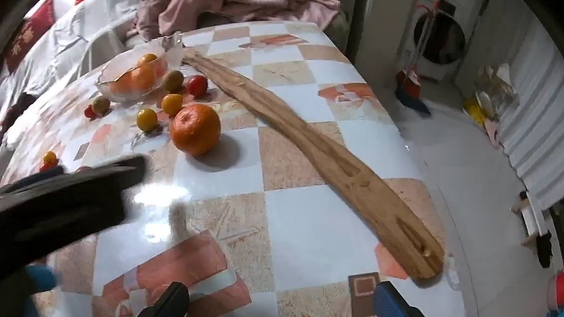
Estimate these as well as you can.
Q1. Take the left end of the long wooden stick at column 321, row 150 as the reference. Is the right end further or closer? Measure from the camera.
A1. Closer.

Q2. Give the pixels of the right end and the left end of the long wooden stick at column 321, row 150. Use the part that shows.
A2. column 437, row 275 and column 182, row 52

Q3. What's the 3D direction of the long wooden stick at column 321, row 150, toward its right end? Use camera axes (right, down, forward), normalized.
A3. [0.59, 0.59, -0.56]

